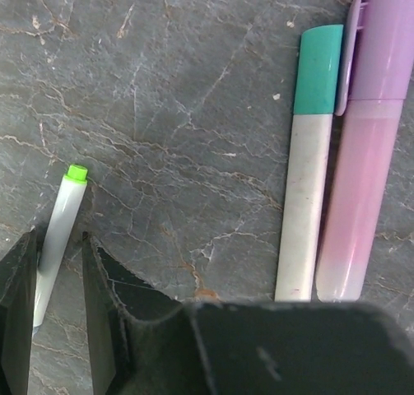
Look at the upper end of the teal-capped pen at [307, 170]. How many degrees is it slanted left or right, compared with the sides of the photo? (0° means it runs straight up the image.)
7° right
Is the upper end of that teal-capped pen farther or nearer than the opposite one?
nearer
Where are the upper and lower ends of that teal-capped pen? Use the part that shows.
[324, 25] and [290, 304]
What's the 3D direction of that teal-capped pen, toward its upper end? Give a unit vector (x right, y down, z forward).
x=0.04, y=-0.97, z=-0.25
